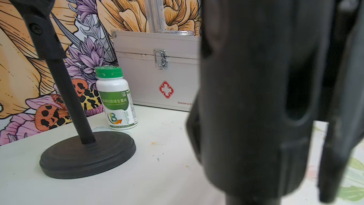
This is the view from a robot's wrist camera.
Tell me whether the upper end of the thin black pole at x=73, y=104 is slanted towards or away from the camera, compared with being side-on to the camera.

Towards

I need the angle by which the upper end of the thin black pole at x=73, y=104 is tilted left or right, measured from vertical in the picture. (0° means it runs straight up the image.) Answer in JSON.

{"direction": "left", "degrees": 23}

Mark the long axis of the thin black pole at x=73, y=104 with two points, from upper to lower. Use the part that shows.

x=54, y=59 and x=89, y=143

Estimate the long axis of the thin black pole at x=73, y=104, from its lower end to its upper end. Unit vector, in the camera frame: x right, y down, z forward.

[-0.04, -0.93, -0.38]

